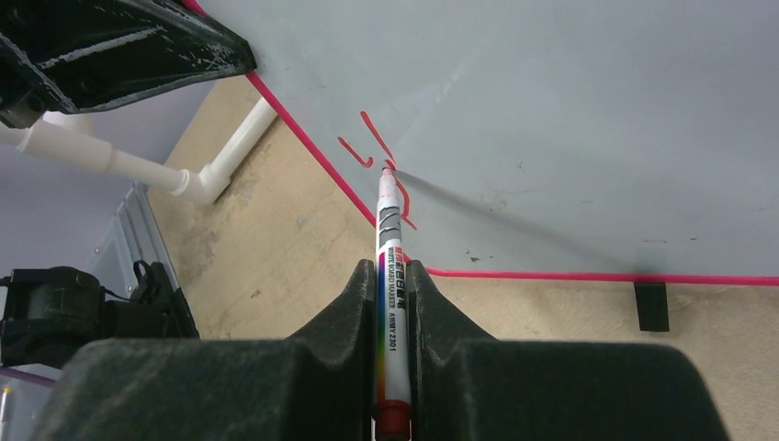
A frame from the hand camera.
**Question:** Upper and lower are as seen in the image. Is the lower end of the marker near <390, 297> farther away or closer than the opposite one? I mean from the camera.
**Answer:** closer

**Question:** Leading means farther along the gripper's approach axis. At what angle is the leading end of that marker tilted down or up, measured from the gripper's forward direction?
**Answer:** 12° down

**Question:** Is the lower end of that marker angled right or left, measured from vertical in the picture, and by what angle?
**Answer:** 1° right

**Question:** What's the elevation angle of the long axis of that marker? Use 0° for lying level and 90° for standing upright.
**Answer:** 28°

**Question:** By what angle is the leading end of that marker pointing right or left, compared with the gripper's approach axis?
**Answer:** 2° left

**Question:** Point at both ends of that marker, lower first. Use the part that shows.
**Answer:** <394, 440> and <387, 168>

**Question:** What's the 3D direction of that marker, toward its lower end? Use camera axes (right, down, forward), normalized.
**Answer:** x=0.02, y=0.55, z=-0.83

